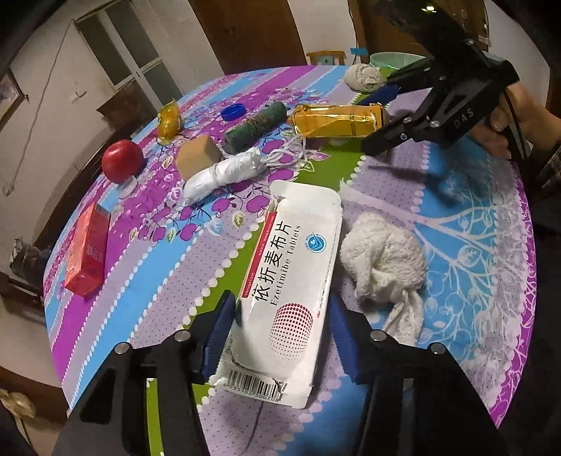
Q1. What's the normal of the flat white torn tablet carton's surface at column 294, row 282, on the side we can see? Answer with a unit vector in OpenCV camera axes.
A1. (-0.01, -0.48, -0.88)

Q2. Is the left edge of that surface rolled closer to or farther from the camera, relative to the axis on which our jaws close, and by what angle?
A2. 1° farther

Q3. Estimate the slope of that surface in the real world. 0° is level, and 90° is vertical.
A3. 15°

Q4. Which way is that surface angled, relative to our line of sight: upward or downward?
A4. up

